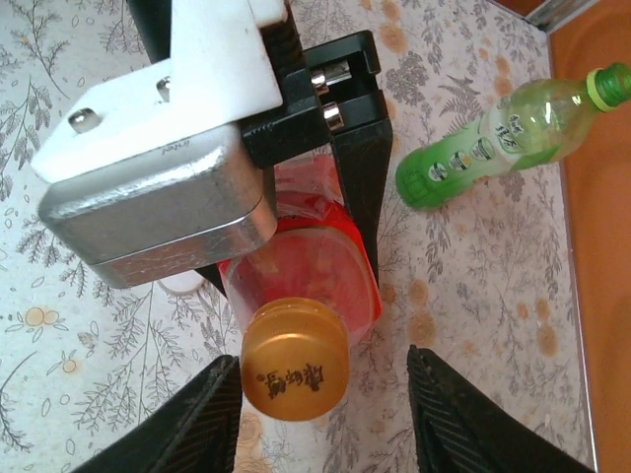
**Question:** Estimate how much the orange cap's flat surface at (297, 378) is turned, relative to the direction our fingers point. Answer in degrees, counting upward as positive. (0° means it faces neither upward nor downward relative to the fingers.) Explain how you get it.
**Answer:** Normal (right, down, forward): x=0.06, y=0.27, z=-0.96
Fingers: x=0.01, y=-0.44, z=0.90
Result: 11

